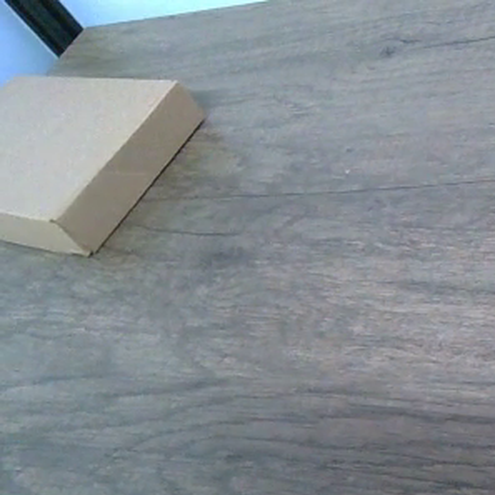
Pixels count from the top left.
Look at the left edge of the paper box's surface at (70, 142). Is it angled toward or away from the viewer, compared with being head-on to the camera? away from the viewer
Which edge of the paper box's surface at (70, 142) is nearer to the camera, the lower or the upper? the lower edge
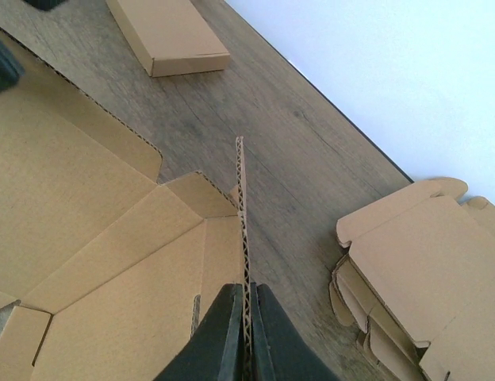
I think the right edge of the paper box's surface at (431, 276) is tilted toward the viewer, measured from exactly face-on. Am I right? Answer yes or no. no
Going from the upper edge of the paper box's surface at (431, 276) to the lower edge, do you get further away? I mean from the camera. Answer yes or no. no
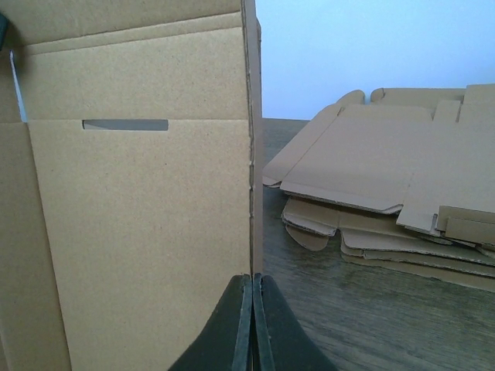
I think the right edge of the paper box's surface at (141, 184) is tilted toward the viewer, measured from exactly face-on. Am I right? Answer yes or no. yes
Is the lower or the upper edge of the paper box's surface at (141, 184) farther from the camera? the lower edge
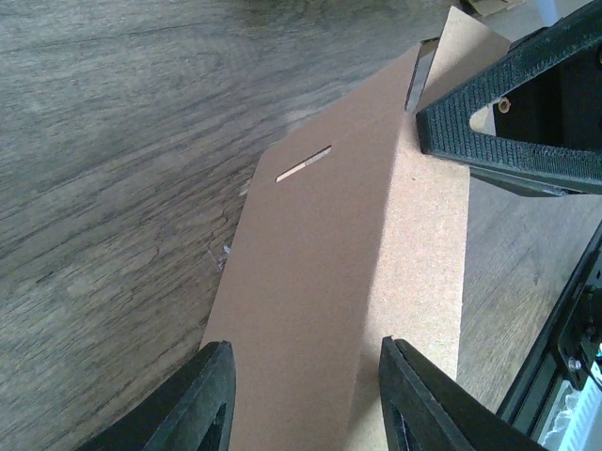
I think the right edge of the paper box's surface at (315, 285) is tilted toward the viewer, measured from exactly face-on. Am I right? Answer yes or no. yes
